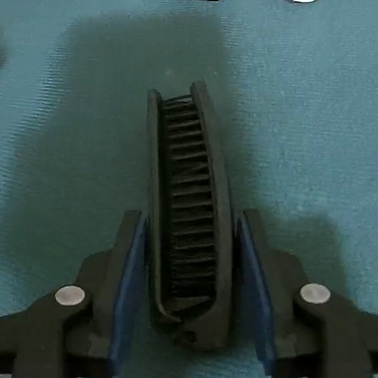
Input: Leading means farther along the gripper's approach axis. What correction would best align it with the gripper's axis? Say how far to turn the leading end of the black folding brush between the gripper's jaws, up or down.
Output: turn it down by 41°
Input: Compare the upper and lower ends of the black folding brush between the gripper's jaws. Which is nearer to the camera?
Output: the lower end
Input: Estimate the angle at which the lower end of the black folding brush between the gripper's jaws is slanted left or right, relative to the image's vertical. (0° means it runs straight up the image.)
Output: right by 2°
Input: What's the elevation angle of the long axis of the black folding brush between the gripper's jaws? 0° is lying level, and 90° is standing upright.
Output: 3°
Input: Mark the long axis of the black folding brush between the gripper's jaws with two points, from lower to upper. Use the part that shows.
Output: (x=194, y=352) and (x=184, y=82)
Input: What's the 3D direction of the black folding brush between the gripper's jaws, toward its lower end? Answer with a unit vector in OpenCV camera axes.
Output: (0.03, 0.91, -0.41)
